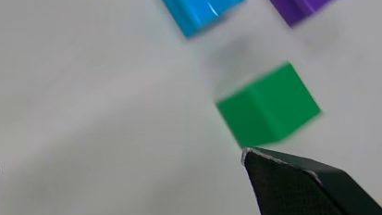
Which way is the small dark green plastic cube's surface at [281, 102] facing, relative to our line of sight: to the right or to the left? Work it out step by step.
Normal (right, down, forward): (0.34, -0.22, -0.91)
Result: To the right
